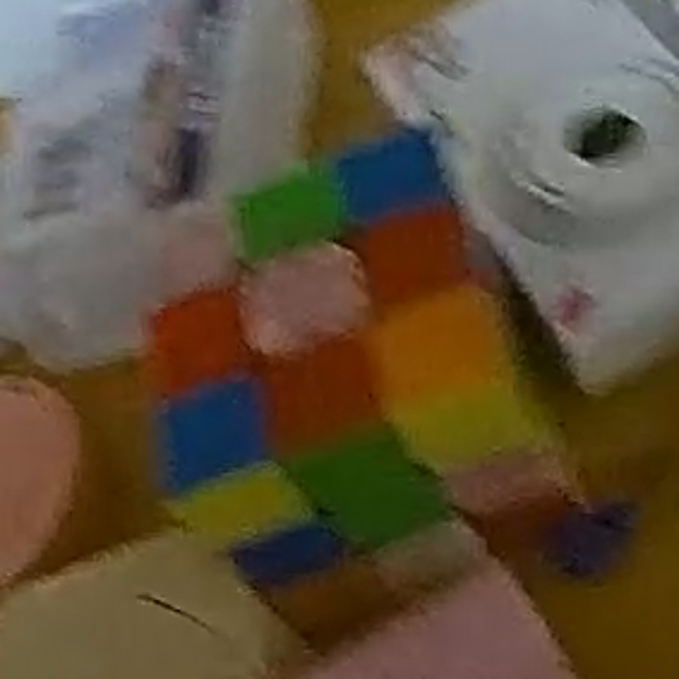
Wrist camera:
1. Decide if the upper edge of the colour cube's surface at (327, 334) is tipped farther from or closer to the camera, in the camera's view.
farther
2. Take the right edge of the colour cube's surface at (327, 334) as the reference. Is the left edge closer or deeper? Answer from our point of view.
deeper
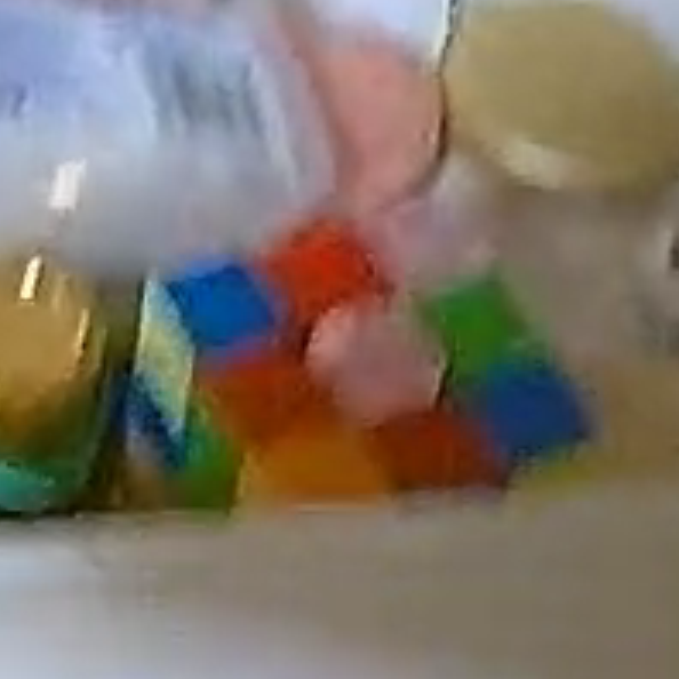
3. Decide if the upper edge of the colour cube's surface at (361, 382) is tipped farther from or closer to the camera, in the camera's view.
farther
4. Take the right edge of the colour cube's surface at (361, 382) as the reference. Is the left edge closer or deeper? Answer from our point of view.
closer
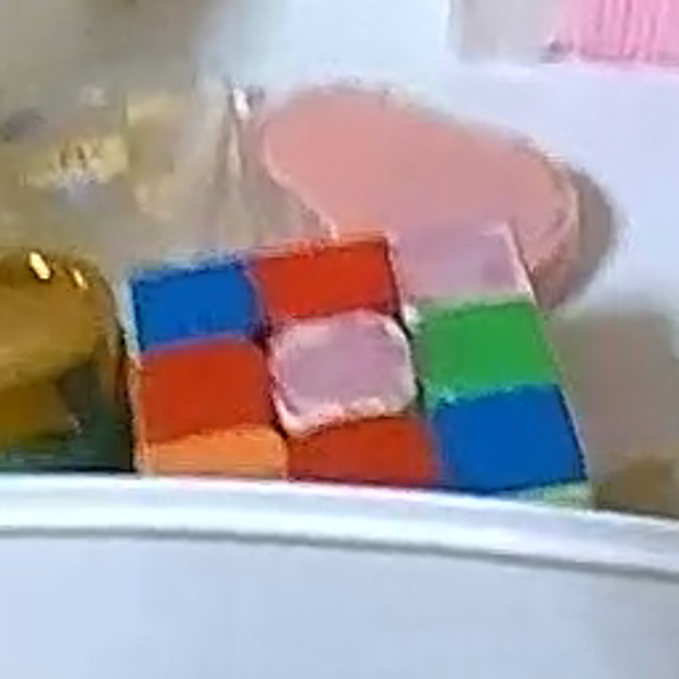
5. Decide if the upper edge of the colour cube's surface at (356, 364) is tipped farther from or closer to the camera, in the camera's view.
farther
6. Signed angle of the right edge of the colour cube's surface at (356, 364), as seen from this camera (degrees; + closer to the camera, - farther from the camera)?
3
